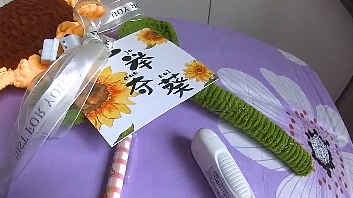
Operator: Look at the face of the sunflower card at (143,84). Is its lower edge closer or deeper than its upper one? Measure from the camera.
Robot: closer
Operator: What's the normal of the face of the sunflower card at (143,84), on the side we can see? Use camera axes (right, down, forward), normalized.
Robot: x=0.16, y=-0.60, z=-0.78
